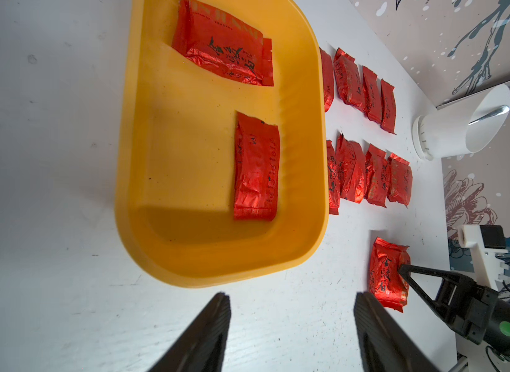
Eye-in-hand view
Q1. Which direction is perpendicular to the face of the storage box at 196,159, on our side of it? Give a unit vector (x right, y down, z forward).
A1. [0.44, -0.11, -0.89]

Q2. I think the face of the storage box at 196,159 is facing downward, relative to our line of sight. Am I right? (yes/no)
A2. No

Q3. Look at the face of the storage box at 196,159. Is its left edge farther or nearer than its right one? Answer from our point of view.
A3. Nearer

